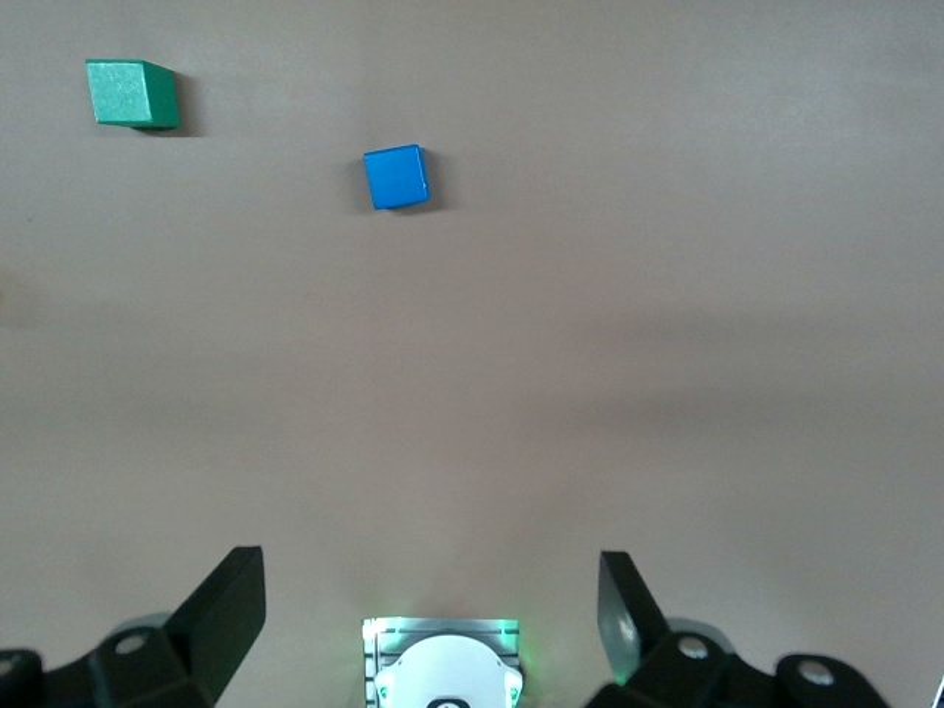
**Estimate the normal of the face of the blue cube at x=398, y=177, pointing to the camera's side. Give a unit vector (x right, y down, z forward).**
[-0.02, 0.29, -0.96]

